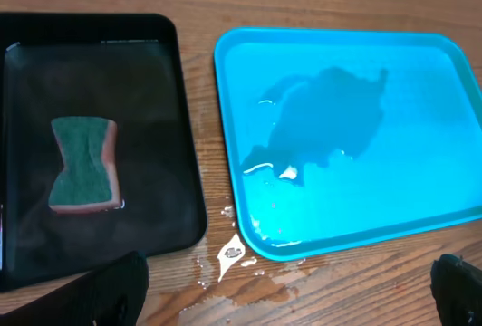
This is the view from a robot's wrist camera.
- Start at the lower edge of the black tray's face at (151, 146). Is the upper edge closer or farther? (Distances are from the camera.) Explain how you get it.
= Normal (right, down, forward): x=0.10, y=-0.31, z=-0.94
Result: farther
